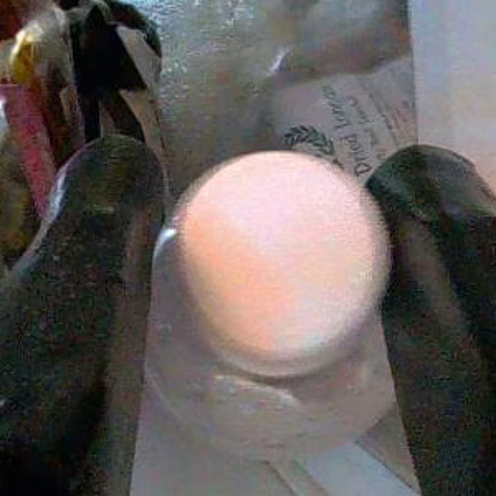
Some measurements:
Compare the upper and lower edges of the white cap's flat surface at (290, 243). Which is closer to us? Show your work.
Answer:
Normal (right, down, forward): (-0.03, -0.17, -0.98)
Result: lower
